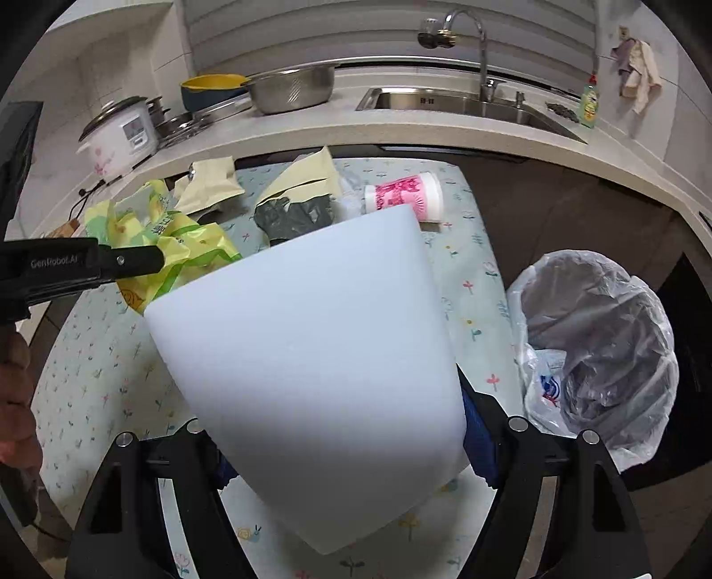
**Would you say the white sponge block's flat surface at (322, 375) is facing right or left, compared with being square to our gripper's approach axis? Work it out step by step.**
Normal (right, down, forward): [0.32, 0.06, -0.95]
Fingers: [0.00, -0.22, 0.98]
Result: Right.

